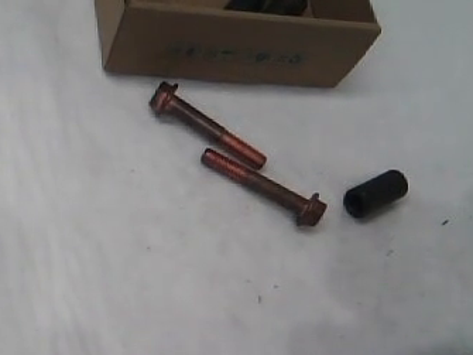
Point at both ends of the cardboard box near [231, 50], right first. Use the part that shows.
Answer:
[376, 56] and [94, 43]
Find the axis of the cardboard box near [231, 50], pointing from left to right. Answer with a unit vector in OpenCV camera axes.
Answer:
x=0.94, y=0.03, z=0.35
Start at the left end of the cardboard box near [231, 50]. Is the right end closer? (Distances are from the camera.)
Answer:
nope
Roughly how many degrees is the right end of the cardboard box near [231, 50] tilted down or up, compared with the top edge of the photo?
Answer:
3° down
